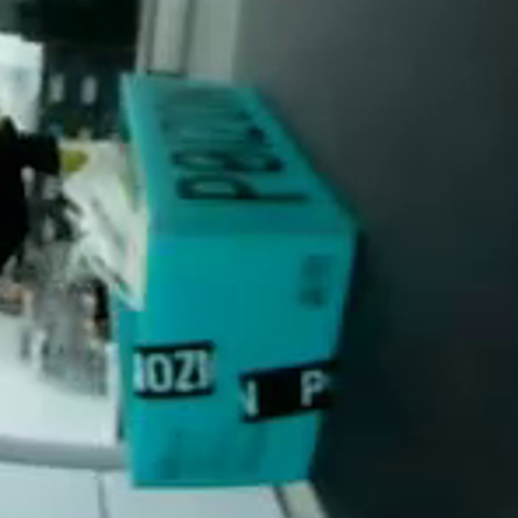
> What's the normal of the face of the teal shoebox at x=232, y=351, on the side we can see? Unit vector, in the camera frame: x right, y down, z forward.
(0.24, 0.48, -0.84)
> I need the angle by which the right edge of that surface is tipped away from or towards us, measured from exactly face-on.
15° away
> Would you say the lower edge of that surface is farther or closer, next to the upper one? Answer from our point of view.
Farther
